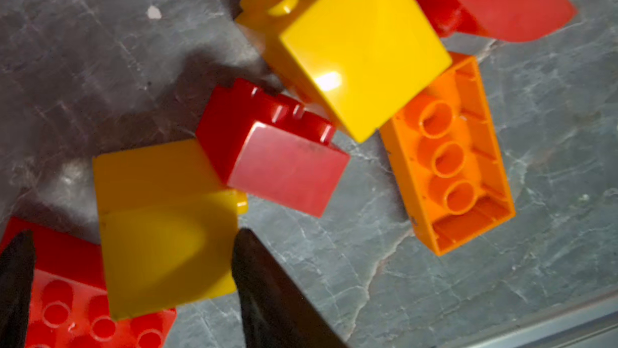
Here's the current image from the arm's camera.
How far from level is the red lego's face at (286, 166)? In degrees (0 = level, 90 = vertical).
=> 3°
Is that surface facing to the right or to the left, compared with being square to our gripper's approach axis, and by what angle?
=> To the right by 1°
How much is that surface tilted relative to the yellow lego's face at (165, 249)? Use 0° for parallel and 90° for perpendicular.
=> 7°
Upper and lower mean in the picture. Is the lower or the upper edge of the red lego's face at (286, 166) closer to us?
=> The upper edge
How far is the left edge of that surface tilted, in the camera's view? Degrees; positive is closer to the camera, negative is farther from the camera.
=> 27
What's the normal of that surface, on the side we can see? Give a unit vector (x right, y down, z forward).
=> (0.44, 0.45, -0.77)
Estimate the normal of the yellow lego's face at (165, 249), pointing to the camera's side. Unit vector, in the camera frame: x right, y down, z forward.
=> (0.50, 0.35, -0.79)
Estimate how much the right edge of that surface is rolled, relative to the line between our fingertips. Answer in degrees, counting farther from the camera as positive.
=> 4
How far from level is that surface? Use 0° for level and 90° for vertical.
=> 8°
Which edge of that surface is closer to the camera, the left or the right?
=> The left edge
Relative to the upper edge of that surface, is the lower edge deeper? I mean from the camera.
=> Yes
